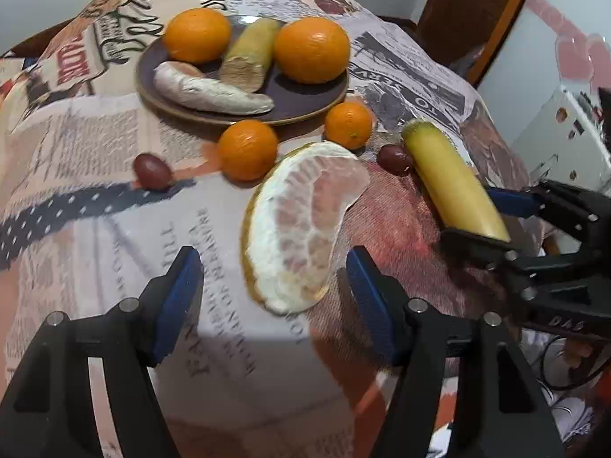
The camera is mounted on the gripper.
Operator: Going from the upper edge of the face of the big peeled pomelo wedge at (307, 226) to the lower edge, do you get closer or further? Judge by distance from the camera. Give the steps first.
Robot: Normal (right, down, forward): [0.52, -0.30, -0.80]
Result: Closer.
